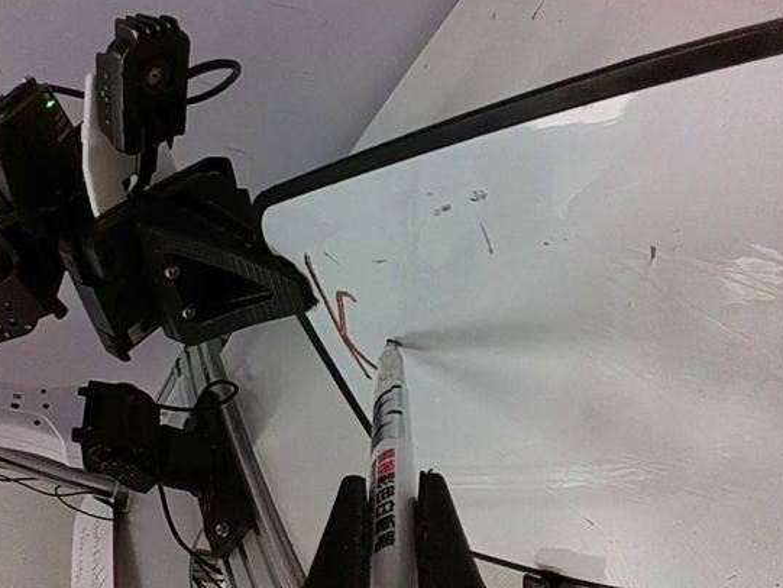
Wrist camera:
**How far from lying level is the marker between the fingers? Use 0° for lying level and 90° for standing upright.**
27°

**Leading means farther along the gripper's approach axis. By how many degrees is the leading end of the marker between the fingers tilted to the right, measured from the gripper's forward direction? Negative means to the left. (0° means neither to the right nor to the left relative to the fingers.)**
-1

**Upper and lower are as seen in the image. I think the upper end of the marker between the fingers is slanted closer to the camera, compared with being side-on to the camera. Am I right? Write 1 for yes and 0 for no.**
0

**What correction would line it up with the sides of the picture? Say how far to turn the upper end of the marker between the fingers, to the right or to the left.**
0°

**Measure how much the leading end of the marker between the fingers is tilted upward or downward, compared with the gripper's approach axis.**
down by 13°

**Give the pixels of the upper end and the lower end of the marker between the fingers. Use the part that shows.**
[390, 341] and [391, 587]

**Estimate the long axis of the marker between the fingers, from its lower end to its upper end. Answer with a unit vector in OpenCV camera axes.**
[0.00, -0.33, 0.94]

